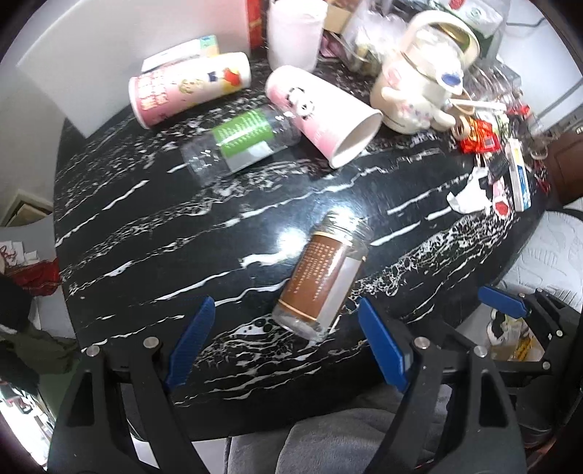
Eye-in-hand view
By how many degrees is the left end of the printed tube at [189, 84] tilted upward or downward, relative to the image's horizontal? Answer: 19° downward.
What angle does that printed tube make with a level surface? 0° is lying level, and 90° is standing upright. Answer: 6°.
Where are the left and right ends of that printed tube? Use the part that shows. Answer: [132, 108] and [249, 67]
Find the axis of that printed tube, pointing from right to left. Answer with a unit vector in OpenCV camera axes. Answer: [-0.90, 0.38, -0.22]
